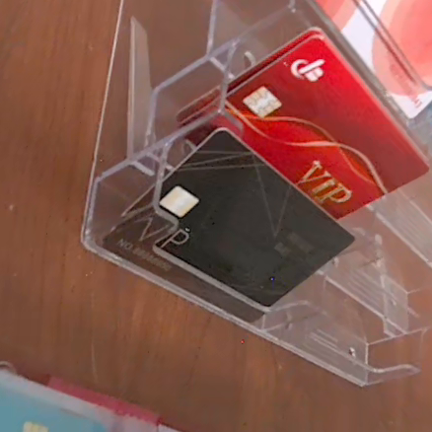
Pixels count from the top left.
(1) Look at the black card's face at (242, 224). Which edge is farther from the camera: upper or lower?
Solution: The lower edge
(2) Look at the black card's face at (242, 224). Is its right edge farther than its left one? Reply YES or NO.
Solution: YES
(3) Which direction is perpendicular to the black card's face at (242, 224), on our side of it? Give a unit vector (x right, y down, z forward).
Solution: [0.33, 0.68, -0.66]
